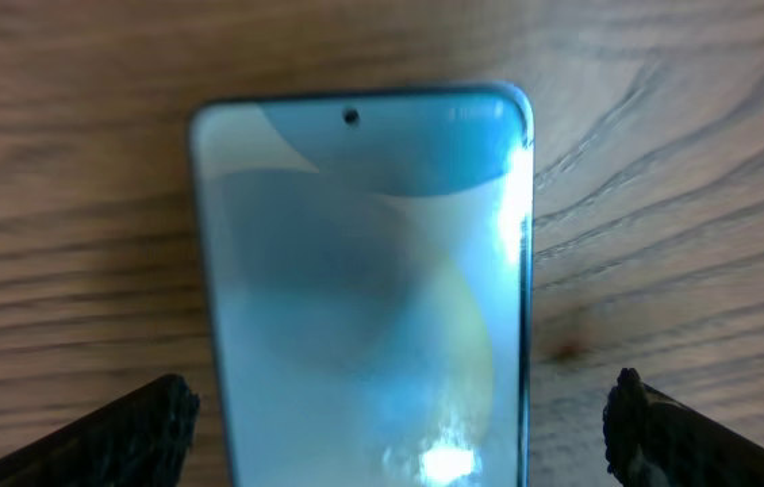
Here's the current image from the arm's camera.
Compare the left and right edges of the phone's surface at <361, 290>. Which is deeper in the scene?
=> The left edge.
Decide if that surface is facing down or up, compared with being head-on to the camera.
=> Down.
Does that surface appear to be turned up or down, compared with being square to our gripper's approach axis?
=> Up.
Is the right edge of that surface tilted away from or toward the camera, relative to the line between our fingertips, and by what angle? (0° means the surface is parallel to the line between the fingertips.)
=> 4° toward the camera.
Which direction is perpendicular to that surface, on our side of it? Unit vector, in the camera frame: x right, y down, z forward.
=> [-0.12, 0.19, -0.97]
